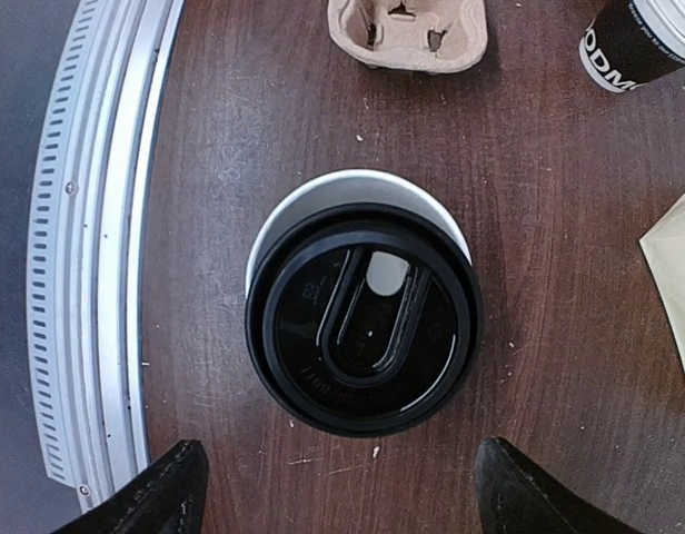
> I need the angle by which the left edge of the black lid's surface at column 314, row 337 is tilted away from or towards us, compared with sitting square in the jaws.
Towards by 1 deg.
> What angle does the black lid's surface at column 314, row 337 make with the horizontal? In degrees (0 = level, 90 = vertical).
2 deg.
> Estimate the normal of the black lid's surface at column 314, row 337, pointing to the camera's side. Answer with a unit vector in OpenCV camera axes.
x=0.03, y=0.01, z=-1.00
